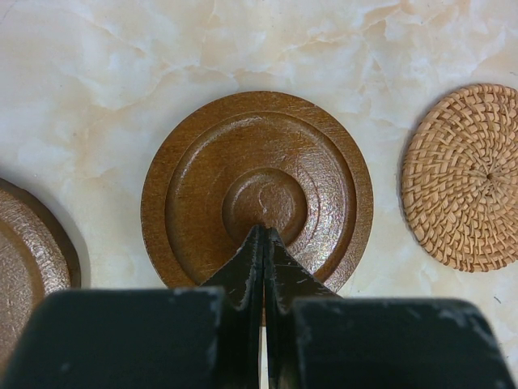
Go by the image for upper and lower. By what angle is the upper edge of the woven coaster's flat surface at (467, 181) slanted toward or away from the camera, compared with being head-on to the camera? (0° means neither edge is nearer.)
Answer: toward the camera by 5°
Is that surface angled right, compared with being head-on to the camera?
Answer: yes
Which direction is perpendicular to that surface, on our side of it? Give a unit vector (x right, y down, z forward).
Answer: (0.19, 0.09, -0.98)
